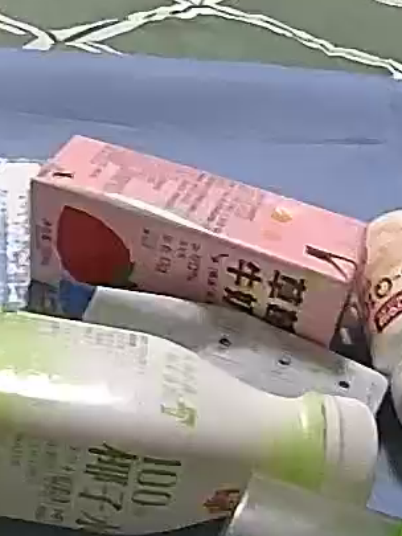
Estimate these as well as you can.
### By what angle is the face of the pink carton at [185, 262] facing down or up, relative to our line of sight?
28° down.

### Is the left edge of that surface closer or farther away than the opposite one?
Farther away.

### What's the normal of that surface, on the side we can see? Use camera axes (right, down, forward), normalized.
[-0.31, 0.45, -0.84]

